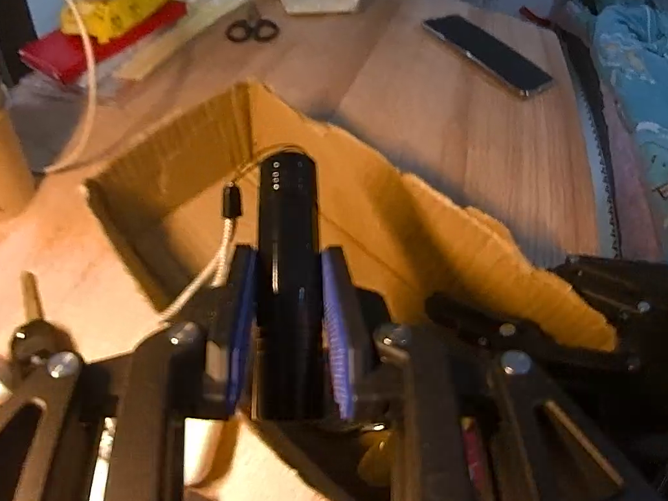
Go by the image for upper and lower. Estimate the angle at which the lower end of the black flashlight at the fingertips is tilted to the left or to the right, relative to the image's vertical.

2 degrees right

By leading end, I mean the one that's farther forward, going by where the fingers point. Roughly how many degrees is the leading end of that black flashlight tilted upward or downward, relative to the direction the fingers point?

39 degrees up

